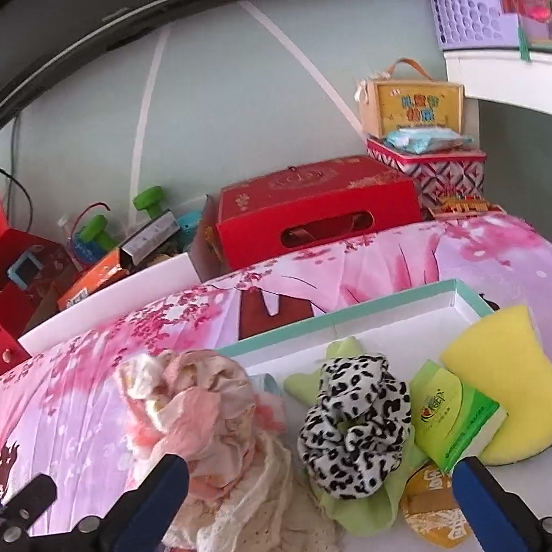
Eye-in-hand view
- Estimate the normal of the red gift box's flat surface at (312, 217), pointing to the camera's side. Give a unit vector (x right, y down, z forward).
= (0.04, 0.18, -0.98)
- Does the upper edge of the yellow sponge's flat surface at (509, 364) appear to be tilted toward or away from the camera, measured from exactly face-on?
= Away.
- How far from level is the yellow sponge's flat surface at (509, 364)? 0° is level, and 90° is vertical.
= 24°.
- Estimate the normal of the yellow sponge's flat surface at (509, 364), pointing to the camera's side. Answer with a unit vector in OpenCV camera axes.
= (-0.65, -0.64, -0.42)
